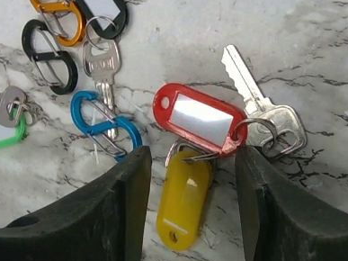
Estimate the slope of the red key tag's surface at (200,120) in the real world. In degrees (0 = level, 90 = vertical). 2°.
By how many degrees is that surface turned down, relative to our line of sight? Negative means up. 5
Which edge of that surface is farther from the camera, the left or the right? Left.
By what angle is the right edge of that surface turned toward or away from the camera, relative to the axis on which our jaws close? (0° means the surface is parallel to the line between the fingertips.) 26° toward.
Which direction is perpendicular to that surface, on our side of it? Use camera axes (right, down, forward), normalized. (-0.51, 0.10, -0.86)
